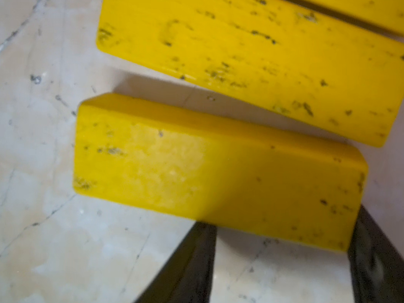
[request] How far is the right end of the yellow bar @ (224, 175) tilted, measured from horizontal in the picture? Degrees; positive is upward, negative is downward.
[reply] -12
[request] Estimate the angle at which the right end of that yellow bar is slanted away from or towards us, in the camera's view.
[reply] towards us by 8 degrees
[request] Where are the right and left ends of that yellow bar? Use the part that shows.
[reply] (364, 206) and (64, 140)
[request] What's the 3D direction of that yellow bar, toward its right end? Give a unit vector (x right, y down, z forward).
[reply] (0.95, 0.23, -0.20)
